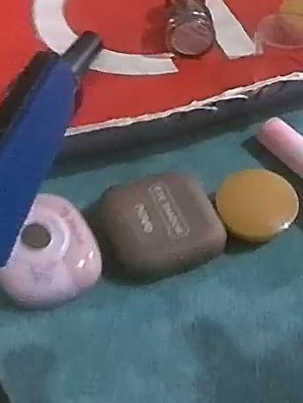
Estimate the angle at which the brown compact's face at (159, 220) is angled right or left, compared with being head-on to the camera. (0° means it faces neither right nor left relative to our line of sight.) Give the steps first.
Normal (right, down, forward): [0.03, -0.50, -0.87]
Result: right by 2 degrees
